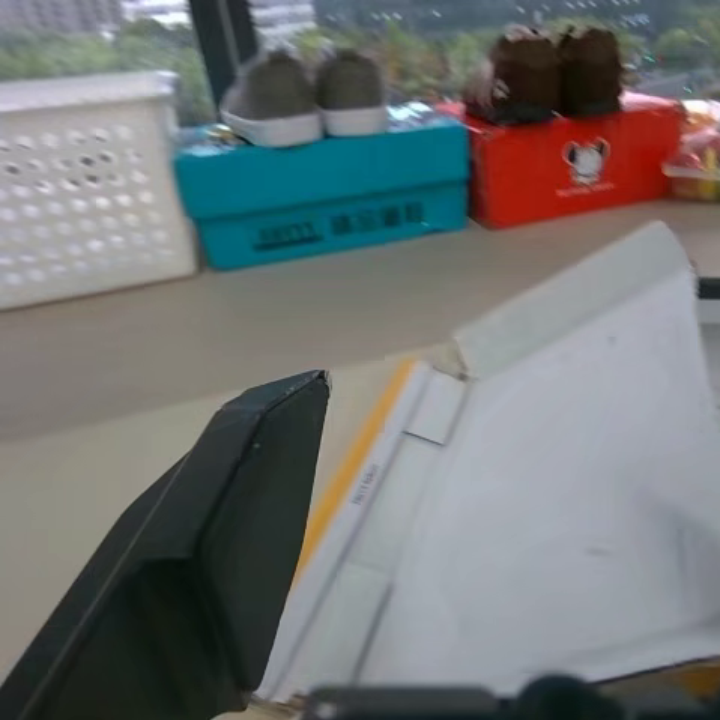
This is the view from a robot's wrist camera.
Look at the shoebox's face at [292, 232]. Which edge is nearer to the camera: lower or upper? Upper
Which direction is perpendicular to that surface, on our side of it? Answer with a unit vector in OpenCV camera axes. [0.22, 0.63, -0.75]
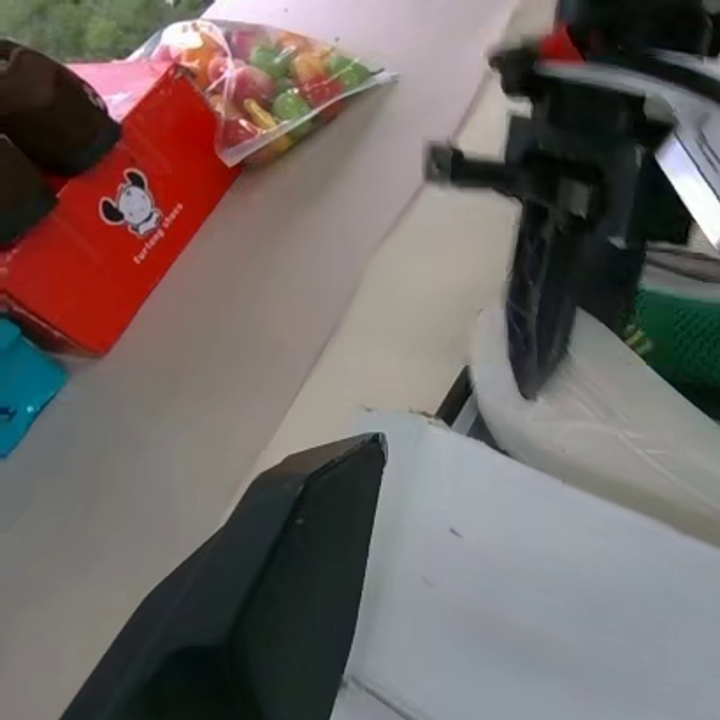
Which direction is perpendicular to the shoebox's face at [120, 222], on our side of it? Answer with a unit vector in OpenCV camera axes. [0.79, 0.14, -0.60]
